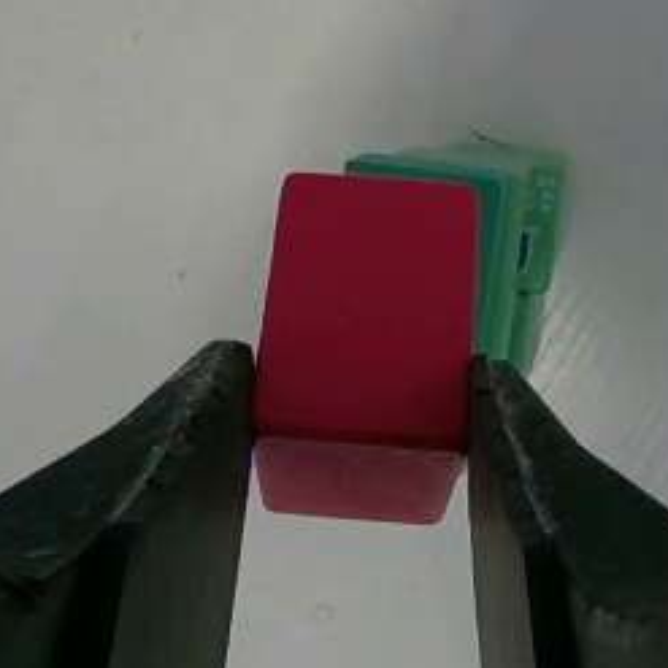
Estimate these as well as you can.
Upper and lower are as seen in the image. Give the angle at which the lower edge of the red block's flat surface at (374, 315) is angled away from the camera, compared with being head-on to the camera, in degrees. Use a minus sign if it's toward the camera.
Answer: -24
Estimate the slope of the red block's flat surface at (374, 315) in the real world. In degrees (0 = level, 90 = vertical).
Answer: 41°
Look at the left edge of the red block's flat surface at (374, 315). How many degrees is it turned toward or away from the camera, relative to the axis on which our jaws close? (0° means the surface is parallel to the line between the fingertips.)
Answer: toward by 4°
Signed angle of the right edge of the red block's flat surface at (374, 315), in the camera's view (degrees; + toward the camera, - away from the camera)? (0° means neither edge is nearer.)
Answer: -3
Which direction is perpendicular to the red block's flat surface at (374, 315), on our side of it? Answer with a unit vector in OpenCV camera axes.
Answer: x=0.01, y=-0.38, z=-0.92
